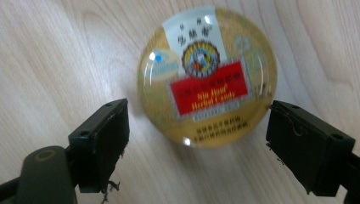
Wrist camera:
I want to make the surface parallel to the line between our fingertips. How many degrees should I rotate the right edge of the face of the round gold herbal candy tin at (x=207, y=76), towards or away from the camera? turn it 1 degree towards the camera
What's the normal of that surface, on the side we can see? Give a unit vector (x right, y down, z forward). x=0.02, y=0.23, z=-0.97
